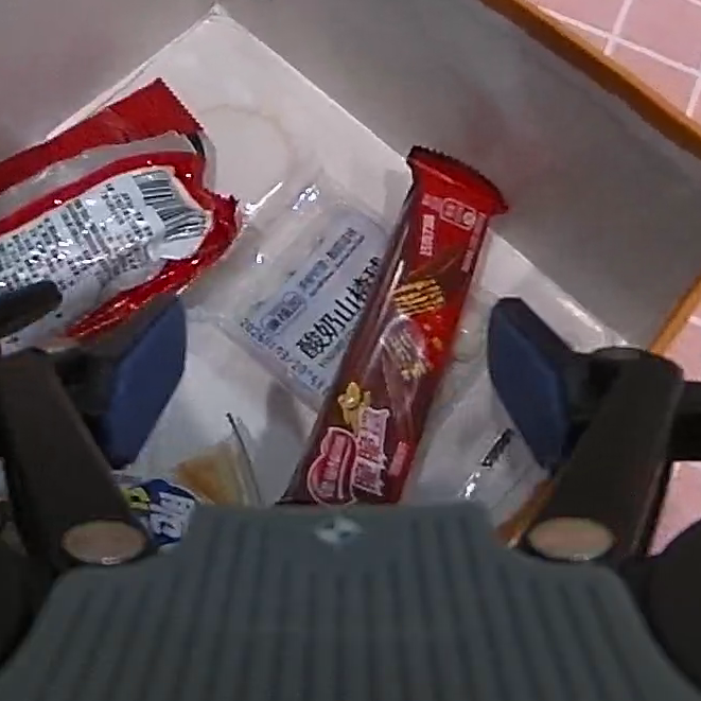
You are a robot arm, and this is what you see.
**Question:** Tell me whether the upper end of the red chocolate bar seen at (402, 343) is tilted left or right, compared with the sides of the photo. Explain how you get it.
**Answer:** Ends: upper (464, 162); lower (335, 520)
Result: Right.

